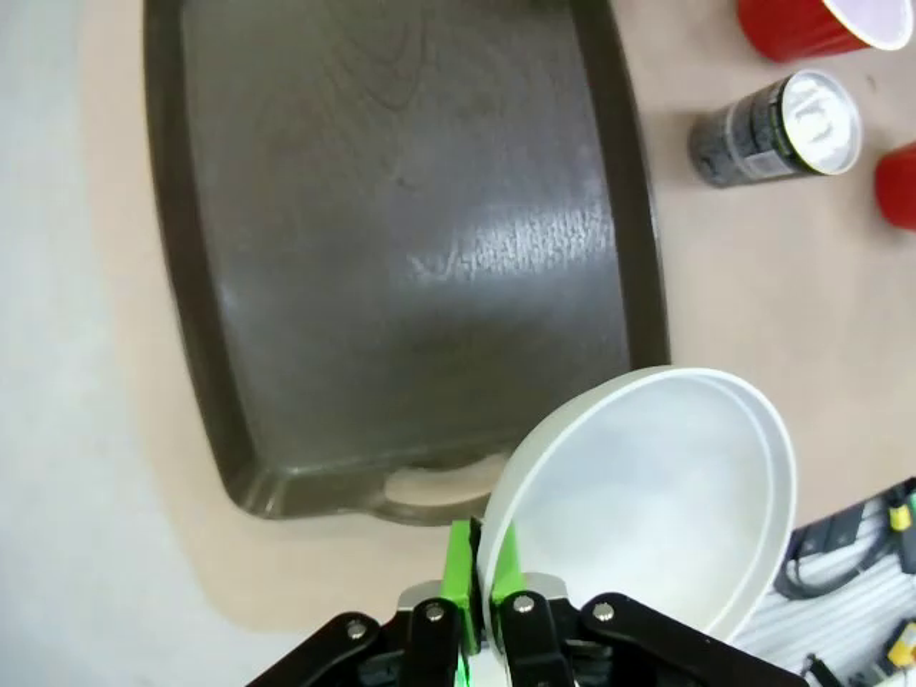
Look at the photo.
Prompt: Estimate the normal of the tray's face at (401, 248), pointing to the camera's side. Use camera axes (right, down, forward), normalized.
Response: (0.00, 0.20, -0.98)

